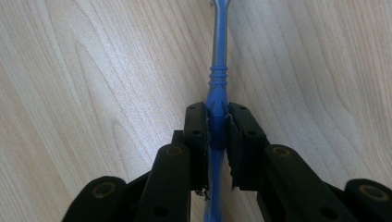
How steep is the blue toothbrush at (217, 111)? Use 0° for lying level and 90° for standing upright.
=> 2 degrees
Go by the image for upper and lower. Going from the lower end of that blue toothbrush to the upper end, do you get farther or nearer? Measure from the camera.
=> nearer
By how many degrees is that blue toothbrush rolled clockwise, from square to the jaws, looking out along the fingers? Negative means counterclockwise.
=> 0
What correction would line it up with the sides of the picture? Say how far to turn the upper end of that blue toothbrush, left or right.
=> turn it left by 1 degree
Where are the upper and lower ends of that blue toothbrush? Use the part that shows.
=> (220, 0) and (214, 221)
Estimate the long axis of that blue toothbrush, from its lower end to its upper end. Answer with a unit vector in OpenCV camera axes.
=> (0.01, -0.99, -0.15)
